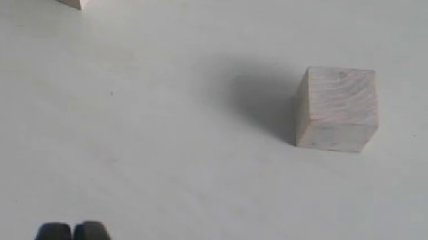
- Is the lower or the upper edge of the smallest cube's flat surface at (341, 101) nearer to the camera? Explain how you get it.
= Normal (right, down, forward): (0.08, -0.44, -0.90)
Result: Lower.
